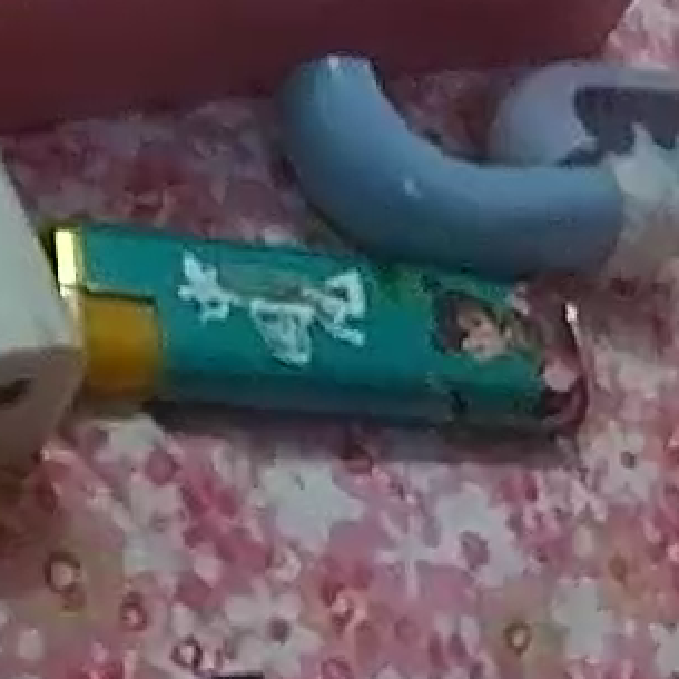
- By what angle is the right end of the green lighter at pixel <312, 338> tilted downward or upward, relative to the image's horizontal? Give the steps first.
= Ends: right <587, 367>; left <33, 310>
Result: down by 6°
